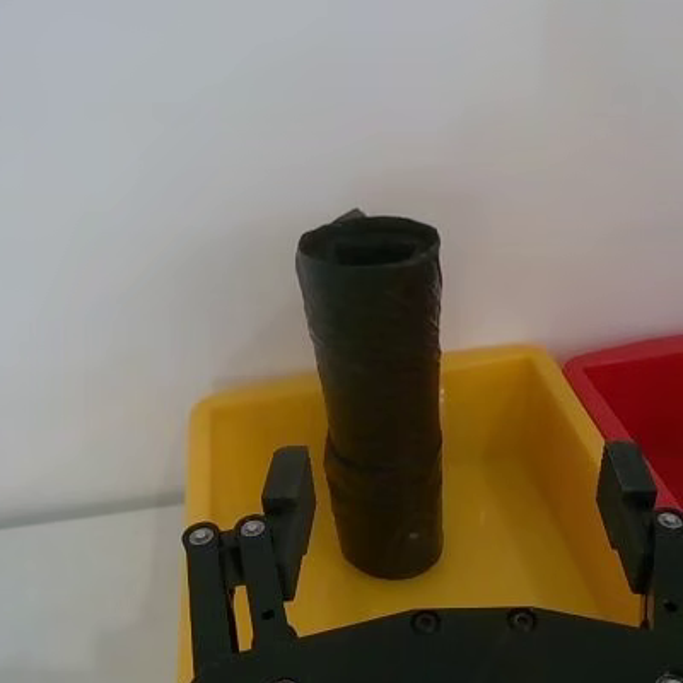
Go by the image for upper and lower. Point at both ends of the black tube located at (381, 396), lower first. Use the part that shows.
(392, 578) and (370, 211)

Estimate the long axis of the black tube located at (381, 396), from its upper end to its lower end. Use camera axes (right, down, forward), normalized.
(0.08, 0.84, 0.54)

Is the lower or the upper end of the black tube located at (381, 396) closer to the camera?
Upper

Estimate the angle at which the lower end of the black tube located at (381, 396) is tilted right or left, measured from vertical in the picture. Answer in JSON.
{"direction": "right", "degrees": 3}

